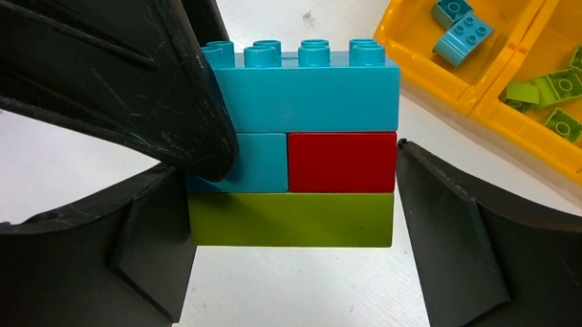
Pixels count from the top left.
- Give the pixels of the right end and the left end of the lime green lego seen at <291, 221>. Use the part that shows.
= <394, 221> and <186, 220>
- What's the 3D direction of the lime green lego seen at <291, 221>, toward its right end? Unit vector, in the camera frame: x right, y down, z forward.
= [0.99, -0.01, -0.11]
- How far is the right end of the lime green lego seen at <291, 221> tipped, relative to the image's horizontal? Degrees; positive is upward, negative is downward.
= 0
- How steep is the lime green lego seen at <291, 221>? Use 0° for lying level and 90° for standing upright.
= 3°
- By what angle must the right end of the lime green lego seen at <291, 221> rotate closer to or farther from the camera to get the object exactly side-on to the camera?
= turn it 6° farther from the camera
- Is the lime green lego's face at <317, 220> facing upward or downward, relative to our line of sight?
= down
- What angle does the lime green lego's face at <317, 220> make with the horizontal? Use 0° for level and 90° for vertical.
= 44°
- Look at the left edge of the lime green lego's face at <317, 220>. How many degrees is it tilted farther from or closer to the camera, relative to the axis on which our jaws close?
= 2° farther
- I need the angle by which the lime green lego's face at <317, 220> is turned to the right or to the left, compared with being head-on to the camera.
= 1° left
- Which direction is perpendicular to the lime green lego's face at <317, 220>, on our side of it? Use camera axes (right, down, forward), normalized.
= [-0.07, 0.50, -0.87]
